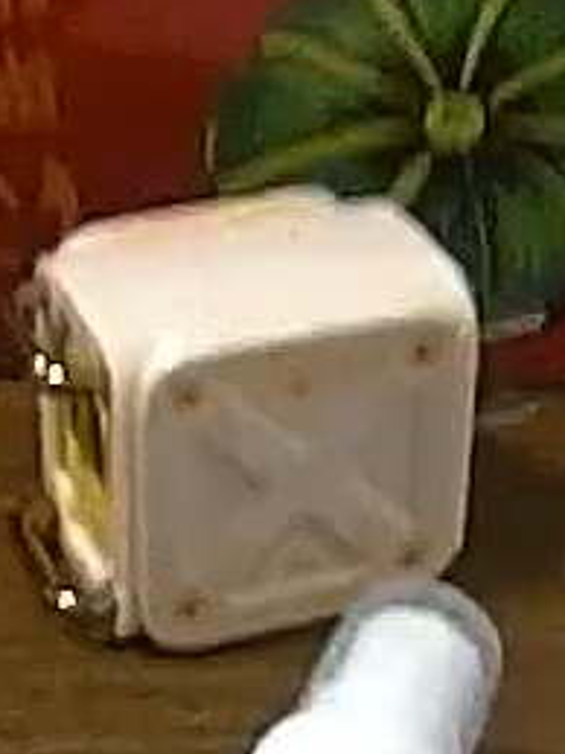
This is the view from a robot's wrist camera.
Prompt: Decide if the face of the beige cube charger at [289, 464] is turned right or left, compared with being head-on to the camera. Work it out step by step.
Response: Normal (right, down, forward): x=0.39, y=0.46, z=-0.80
Result: Right.

